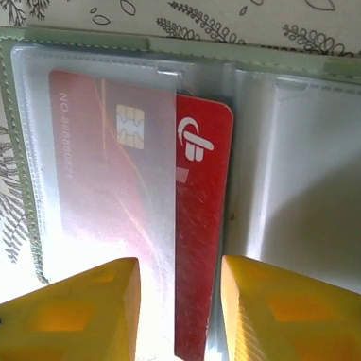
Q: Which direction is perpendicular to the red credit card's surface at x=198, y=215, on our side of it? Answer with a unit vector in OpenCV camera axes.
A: x=-0.53, y=0.41, z=-0.74
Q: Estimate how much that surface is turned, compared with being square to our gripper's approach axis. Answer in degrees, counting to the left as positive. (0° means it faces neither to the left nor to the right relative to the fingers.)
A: 33
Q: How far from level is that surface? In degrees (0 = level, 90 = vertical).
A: 2°
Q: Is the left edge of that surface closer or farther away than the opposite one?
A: farther away
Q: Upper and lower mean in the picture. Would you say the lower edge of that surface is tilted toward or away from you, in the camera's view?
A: away
